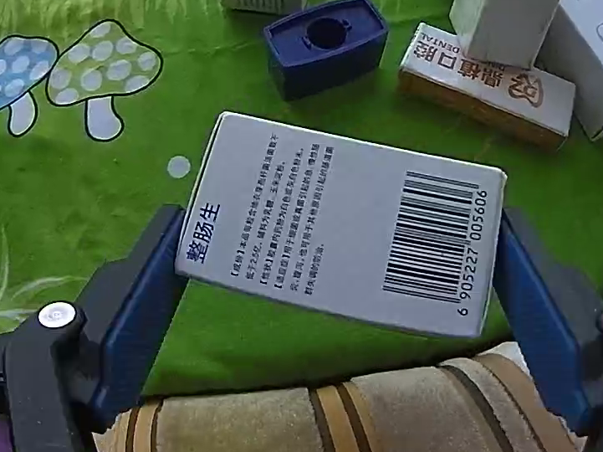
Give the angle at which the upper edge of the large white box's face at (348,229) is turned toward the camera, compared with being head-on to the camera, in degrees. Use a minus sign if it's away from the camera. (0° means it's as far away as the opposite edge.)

-11

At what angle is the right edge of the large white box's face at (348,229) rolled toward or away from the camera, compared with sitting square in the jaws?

Toward the camera by 1 deg.

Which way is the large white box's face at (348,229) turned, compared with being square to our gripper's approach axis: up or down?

Up.

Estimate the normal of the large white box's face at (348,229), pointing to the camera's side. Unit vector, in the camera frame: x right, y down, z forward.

x=-0.07, y=-0.20, z=-0.98

